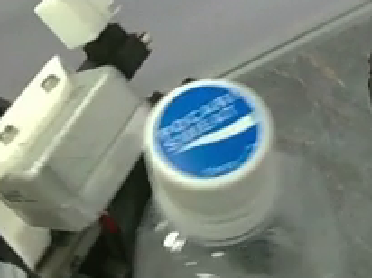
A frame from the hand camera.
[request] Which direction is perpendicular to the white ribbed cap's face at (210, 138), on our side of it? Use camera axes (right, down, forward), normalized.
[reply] [-0.05, -0.39, -0.92]
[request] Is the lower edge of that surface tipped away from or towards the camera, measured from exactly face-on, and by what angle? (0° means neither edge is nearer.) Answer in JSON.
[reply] {"direction": "towards", "degrees": 23}
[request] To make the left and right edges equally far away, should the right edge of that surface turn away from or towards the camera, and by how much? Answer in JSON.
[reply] {"turn": "away", "degrees": 1}
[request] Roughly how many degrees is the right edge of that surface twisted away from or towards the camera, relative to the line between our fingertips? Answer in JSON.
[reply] {"direction": "towards", "degrees": 3}
